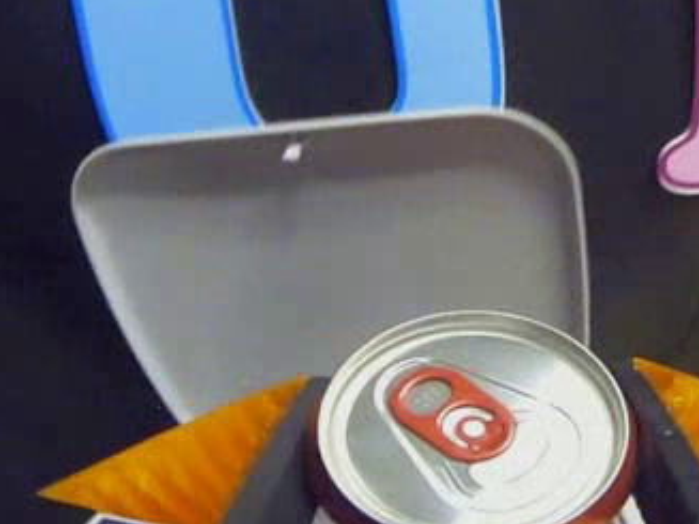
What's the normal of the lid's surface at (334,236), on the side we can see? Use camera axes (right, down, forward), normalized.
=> (0.00, 0.55, -0.84)
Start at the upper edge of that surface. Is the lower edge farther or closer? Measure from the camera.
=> Farther.
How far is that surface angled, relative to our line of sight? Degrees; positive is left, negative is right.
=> 2
